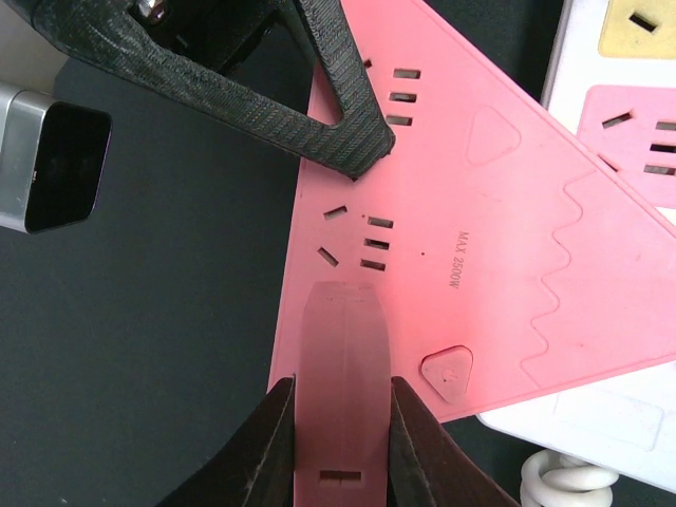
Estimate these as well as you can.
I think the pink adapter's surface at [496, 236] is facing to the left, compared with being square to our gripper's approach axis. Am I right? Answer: Yes
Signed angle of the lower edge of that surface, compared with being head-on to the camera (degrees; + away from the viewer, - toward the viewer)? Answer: 5
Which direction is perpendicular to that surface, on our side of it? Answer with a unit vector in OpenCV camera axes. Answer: (-0.26, 0.12, -0.96)
